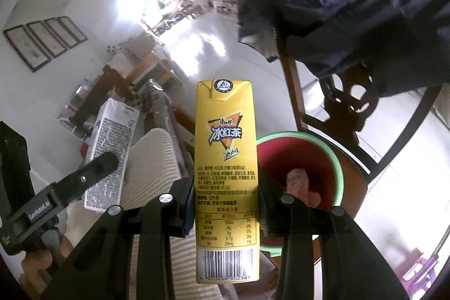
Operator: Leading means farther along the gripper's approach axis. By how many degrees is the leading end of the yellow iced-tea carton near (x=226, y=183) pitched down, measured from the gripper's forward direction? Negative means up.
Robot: -57
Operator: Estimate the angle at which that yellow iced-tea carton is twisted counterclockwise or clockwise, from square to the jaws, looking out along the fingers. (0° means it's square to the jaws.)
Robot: 3 degrees counterclockwise
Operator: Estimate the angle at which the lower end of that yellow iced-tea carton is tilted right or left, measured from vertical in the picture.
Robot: 2 degrees right
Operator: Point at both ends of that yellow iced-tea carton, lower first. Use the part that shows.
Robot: (x=231, y=284) and (x=223, y=78)
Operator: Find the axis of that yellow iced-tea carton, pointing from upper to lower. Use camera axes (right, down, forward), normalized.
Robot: x=0.04, y=0.99, z=-0.16
